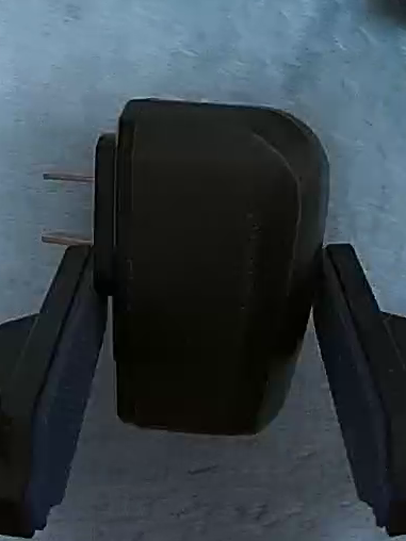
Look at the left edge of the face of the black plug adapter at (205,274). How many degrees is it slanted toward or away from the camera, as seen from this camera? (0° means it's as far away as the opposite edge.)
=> 6° away from the camera
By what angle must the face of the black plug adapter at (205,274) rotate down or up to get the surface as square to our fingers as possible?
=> turn it 7° down
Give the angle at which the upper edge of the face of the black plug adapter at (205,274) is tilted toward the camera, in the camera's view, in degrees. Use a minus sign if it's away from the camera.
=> 23
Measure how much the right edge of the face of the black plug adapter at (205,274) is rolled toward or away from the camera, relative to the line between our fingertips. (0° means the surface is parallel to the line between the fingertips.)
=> 5° toward the camera
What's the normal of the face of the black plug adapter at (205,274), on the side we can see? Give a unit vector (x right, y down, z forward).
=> (-0.09, 0.39, -0.92)
